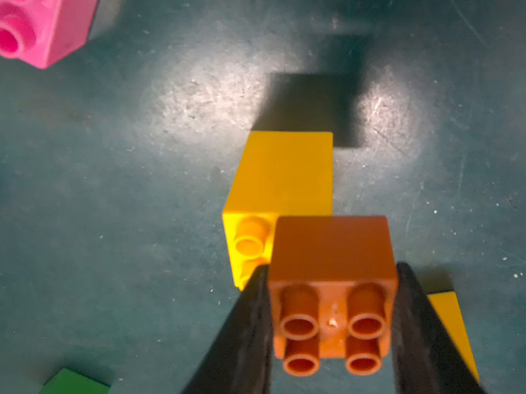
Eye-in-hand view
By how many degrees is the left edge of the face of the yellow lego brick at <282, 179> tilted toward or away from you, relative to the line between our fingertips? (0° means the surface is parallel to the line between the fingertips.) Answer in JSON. {"direction": "toward", "degrees": 3}
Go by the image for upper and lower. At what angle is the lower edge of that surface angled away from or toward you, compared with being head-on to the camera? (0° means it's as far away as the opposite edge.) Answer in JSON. {"direction": "toward", "degrees": 44}
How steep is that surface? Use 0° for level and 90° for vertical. 87 degrees.
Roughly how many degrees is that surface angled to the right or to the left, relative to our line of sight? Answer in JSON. {"direction": "left", "degrees": 1}
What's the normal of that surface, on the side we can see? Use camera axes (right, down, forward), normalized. (-0.05, -0.66, -0.75)
